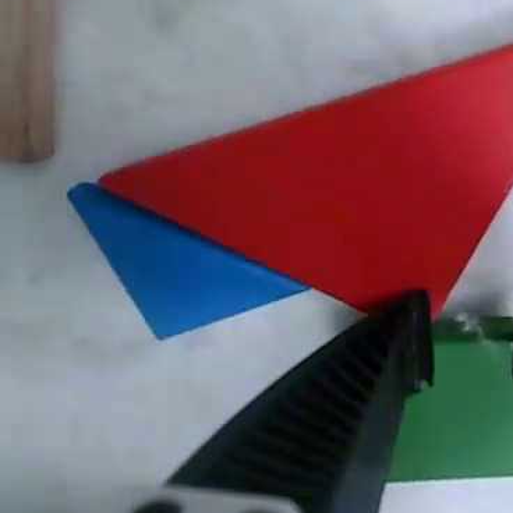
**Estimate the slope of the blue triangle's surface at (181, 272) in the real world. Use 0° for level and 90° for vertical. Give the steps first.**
Normal (right, down, forward): [-0.29, 0.39, -0.87]
Up: [-0.29, 0.39, -0.87]
Result: 0°

